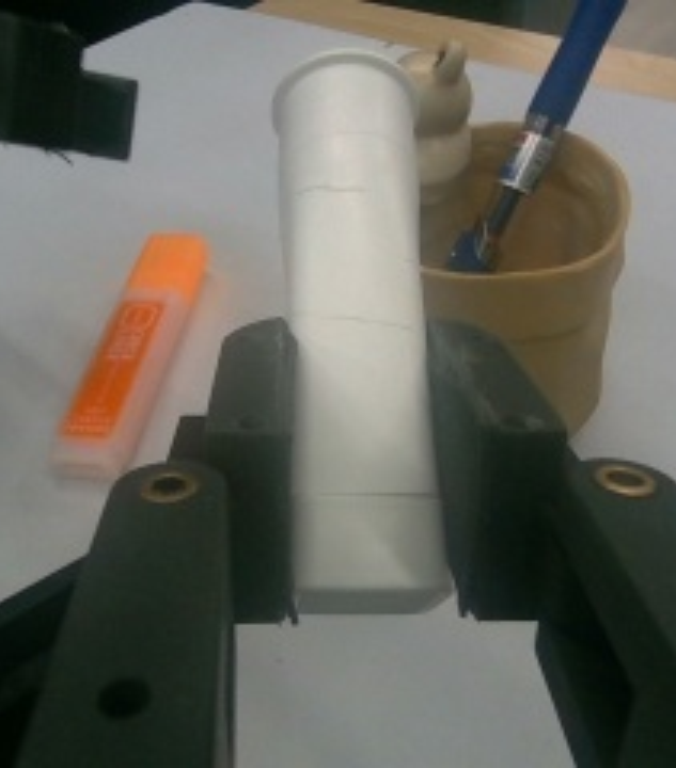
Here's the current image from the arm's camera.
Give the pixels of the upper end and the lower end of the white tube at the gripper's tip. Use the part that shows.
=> (345, 51) and (372, 611)
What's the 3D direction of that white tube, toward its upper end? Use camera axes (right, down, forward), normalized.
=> (-0.03, -0.90, 0.43)
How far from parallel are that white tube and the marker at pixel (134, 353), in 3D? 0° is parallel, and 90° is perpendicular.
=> 18°
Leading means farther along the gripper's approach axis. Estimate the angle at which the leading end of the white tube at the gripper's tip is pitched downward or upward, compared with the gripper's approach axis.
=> Upward by 46°
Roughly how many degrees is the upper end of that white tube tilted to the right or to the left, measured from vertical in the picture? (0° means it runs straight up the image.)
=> To the left by 3°
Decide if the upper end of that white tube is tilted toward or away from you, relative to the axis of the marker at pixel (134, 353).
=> Toward me
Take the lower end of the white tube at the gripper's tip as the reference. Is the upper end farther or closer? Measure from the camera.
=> Farther
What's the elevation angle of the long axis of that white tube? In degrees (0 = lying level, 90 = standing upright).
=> 19°
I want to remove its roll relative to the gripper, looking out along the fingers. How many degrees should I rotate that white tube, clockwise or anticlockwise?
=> Turn it clockwise by 1°
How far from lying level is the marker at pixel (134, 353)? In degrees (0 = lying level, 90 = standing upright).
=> 3°
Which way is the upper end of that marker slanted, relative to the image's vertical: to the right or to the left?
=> To the right
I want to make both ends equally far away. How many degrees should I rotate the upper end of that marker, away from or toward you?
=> Turn it toward me by 40°
